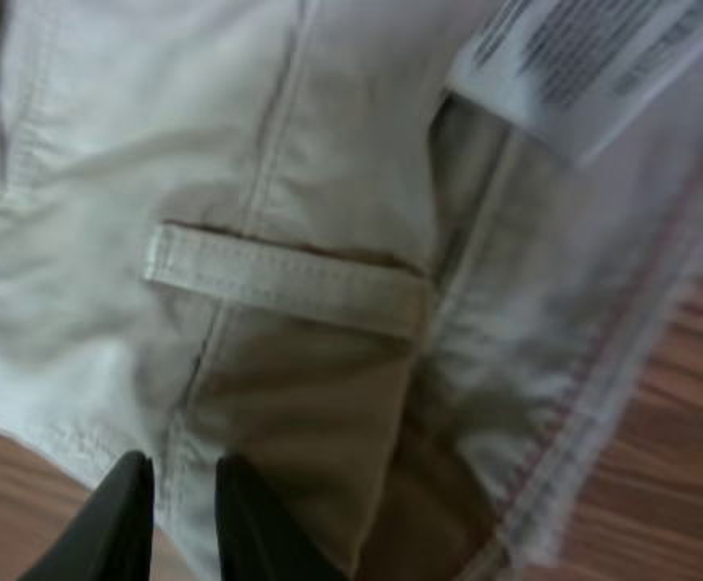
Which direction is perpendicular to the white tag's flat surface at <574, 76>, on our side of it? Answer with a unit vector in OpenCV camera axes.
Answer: [-0.12, 0.45, -0.89]
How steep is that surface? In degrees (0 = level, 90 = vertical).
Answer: 8 degrees
